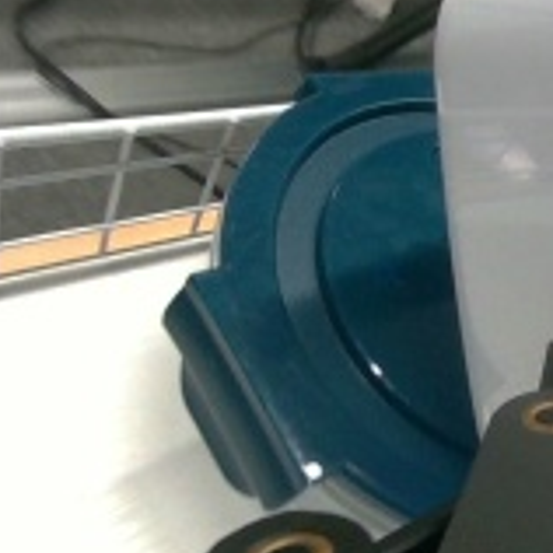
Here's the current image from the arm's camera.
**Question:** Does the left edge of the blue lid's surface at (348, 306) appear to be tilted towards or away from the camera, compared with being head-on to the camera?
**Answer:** towards

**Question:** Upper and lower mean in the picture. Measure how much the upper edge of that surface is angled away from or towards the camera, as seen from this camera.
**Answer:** away by 34°

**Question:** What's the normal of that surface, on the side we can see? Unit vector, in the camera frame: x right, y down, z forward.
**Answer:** x=0.22, y=-0.56, z=-0.80

